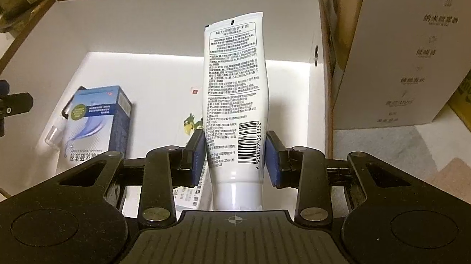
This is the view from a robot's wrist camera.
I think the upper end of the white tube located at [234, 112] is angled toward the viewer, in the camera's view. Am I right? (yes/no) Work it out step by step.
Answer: Ends: upper [231, 12]; lower [238, 211]
Axis, lower to upper (right, down, forward): x=-0.03, y=-0.95, z=0.31
Result: No.
